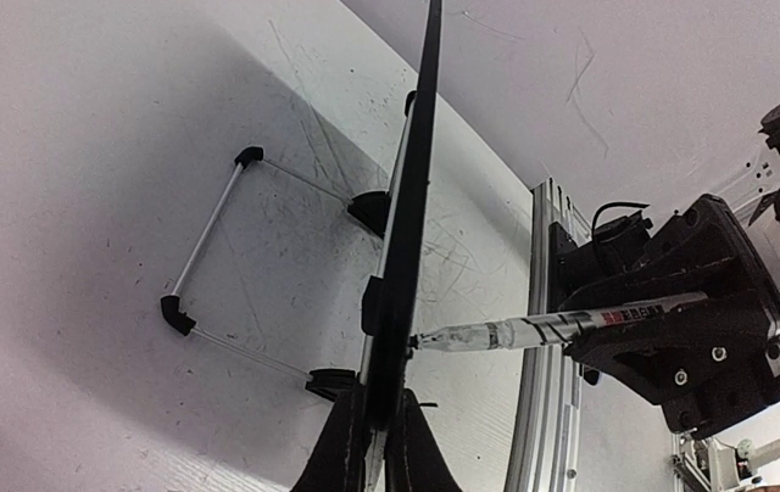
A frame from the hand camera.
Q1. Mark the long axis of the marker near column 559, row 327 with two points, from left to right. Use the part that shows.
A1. column 411, row 346 and column 705, row 294

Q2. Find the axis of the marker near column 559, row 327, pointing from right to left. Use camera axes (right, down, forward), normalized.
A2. [-1.00, 0.06, -0.07]

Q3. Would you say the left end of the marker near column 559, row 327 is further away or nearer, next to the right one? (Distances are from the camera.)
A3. Nearer.

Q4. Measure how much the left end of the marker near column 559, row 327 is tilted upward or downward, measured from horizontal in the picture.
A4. 10 degrees downward.

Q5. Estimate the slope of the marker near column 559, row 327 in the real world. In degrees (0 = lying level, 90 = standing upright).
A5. 38 degrees.

